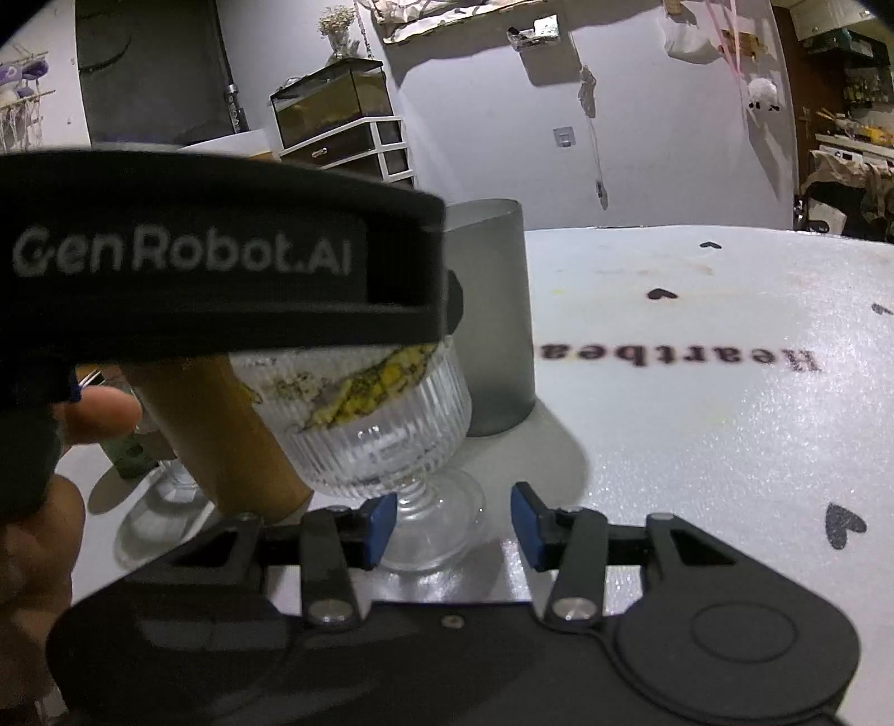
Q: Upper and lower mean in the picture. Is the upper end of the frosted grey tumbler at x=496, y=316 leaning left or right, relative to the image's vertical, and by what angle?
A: 4 degrees left
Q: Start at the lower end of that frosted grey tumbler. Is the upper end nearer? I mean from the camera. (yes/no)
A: yes
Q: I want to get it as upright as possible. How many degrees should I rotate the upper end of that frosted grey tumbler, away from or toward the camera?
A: turn it 2 degrees away from the camera
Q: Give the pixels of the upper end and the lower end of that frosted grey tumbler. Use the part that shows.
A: x=486, y=199 and x=503, y=434
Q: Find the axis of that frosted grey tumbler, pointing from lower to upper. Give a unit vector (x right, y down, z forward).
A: x=-0.12, y=-0.85, z=-0.52
